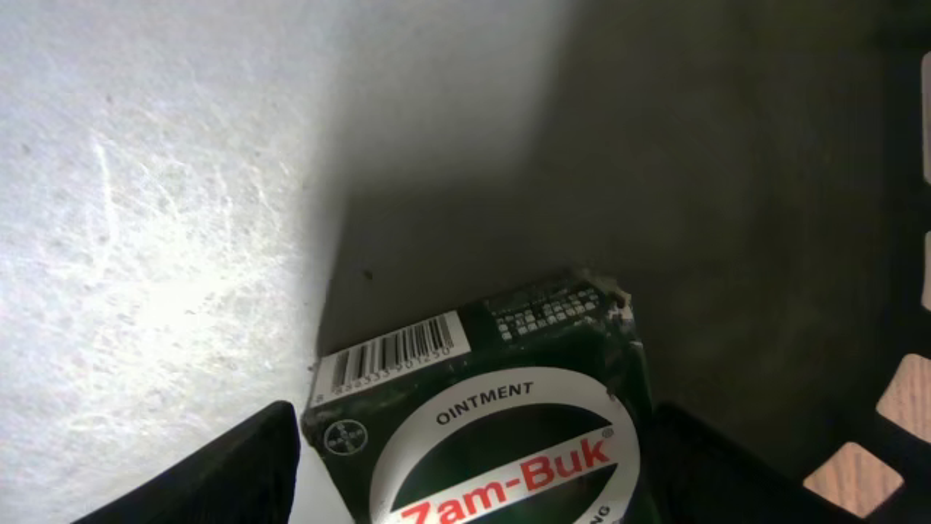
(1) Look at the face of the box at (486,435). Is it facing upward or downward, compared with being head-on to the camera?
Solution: Downward.
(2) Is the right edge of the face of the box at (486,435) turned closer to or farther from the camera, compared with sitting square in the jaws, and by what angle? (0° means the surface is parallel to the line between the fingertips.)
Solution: Farther from the camera by 10°.
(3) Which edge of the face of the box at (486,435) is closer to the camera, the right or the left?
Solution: The left edge.
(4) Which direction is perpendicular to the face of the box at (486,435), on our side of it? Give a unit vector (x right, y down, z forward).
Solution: x=0.16, y=0.27, z=-0.95
